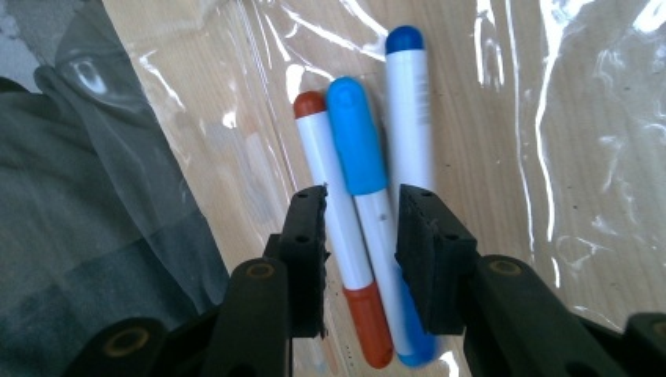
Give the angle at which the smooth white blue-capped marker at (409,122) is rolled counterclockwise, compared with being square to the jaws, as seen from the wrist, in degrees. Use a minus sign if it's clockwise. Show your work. Ends: upper (403,26); lower (414,210)
Axis, lower to upper (right, down, forward): (-0.11, -0.96, -0.25)
Fingers: (-0.01, -0.31, 0.95)
Result: 7
